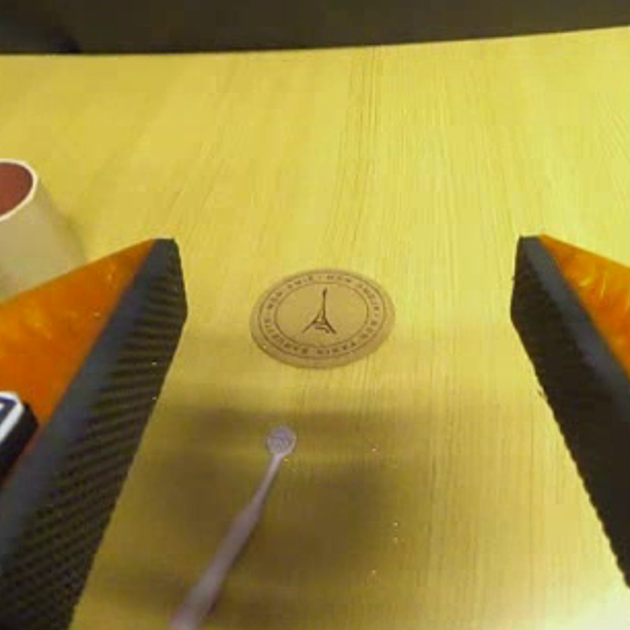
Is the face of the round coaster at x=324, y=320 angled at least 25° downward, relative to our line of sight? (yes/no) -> No
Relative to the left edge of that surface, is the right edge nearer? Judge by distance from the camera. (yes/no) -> Yes
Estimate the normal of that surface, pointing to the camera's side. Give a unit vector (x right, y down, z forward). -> x=-0.13, y=-0.56, z=-0.82
